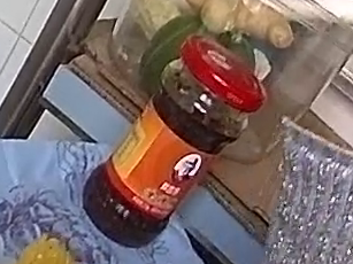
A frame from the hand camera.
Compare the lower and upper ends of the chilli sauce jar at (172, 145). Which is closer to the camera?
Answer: the upper end
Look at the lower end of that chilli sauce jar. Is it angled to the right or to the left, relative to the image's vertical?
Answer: to the left
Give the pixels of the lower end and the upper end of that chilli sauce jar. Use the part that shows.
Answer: (104, 234) and (235, 51)
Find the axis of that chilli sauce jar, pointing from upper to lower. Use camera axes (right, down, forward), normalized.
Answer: [-0.56, 0.75, 0.35]
